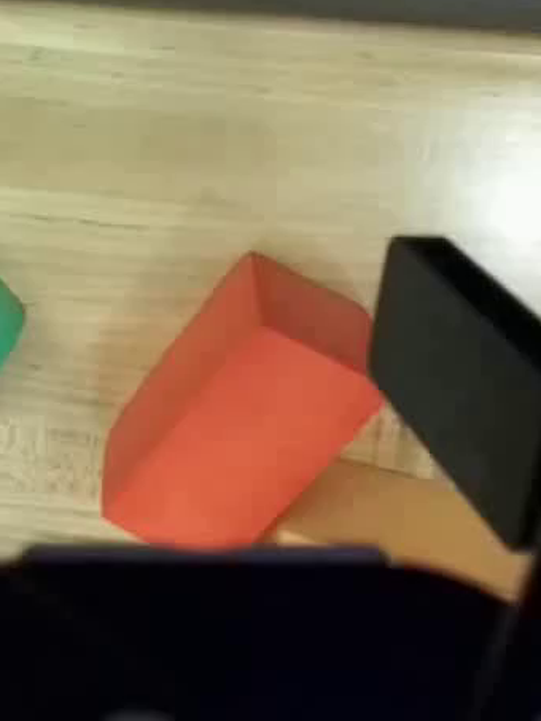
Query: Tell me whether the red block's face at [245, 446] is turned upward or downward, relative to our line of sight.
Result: Down
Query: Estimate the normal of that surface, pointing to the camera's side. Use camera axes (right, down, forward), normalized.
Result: (0.02, 0.54, -0.84)
